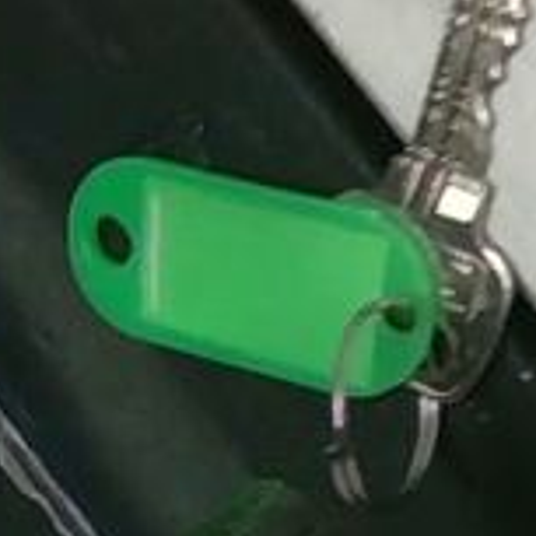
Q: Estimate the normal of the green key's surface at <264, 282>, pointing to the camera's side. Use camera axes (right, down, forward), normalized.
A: [-0.51, 0.19, -0.84]
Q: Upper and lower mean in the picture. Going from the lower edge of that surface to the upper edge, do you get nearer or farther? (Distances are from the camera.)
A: nearer
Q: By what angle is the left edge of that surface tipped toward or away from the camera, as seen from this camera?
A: 31° away from the camera
